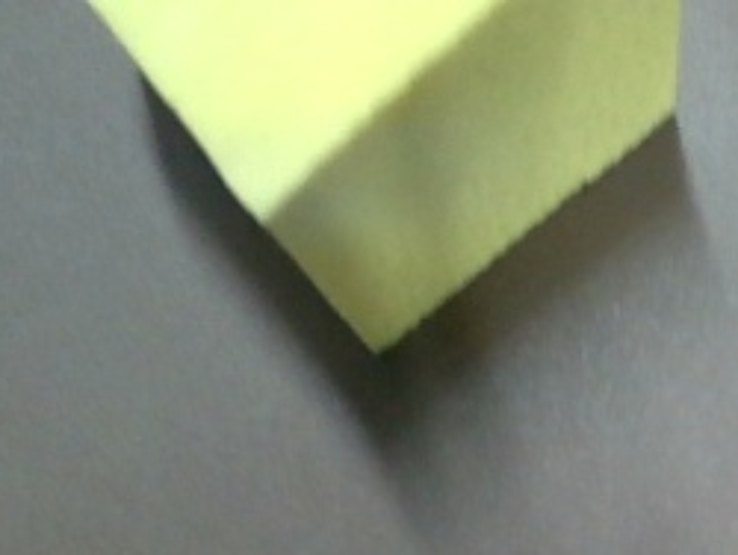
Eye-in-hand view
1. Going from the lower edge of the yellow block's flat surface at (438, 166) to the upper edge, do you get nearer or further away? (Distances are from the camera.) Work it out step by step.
Normal (right, down, forward): x=0.59, y=0.71, z=-0.39
Result: Nearer.
